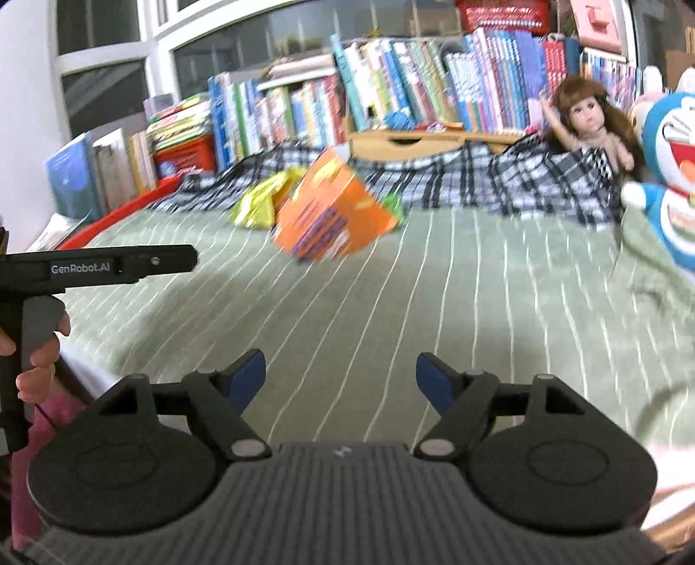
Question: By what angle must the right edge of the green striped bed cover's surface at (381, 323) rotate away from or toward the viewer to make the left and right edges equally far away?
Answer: Turn it away from the viewer by 5°

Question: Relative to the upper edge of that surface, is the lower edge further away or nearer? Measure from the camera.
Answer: Nearer

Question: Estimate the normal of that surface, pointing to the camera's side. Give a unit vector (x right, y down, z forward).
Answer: x=-0.12, y=-0.82, z=-0.57

